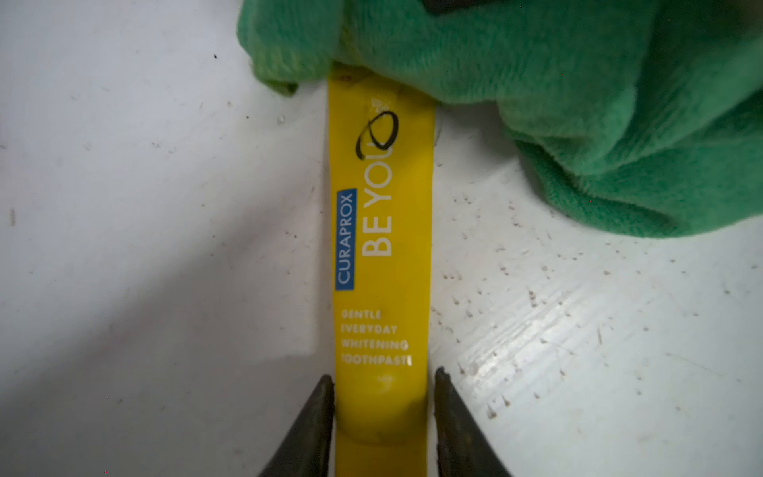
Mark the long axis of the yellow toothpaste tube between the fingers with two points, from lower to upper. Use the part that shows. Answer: (384, 476) and (379, 66)
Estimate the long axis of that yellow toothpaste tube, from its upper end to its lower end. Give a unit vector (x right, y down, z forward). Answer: [0.01, 1.00, -0.09]
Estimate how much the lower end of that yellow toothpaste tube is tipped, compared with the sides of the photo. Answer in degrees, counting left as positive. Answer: -1
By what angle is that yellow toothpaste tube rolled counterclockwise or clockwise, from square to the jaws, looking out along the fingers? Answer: 0°
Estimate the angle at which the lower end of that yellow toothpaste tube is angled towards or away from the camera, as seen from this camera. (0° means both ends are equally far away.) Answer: 2° towards
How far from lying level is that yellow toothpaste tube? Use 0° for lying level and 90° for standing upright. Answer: 0°
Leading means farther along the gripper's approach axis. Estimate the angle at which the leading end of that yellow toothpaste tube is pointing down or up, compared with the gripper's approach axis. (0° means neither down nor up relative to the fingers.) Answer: 57° up
